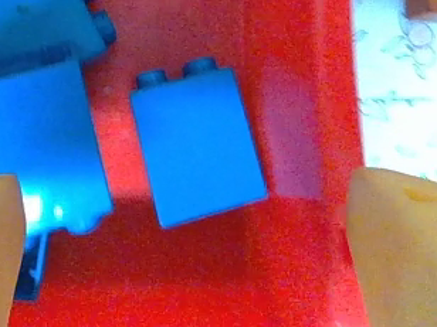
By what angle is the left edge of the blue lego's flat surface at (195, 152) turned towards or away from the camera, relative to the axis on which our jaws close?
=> 3 deg towards the camera.
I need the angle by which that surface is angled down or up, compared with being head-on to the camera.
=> 5 deg down.
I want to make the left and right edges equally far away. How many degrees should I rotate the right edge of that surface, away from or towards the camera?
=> Turn it 5 deg towards the camera.
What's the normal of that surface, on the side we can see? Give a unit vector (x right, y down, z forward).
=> x=0.12, y=0.10, z=-0.99
